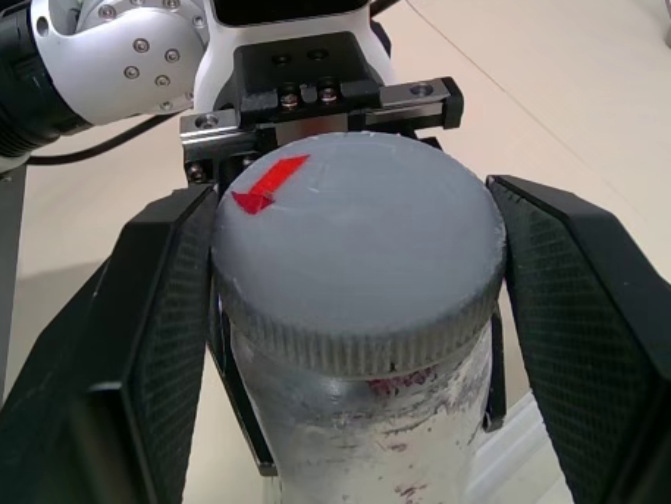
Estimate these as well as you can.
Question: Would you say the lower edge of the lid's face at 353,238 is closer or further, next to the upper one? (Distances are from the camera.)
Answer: closer

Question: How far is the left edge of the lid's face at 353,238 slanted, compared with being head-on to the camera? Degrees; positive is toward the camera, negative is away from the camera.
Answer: -1

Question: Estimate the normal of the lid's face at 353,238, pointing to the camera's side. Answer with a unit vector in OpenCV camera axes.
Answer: [-0.04, -0.65, -0.76]

